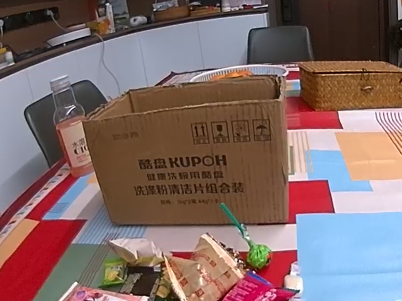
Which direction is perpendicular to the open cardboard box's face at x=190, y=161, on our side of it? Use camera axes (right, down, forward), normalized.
(-0.22, 0.42, -0.88)

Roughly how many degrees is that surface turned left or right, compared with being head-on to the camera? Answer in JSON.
{"direction": "left", "degrees": 16}

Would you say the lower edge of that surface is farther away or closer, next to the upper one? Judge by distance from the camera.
farther away

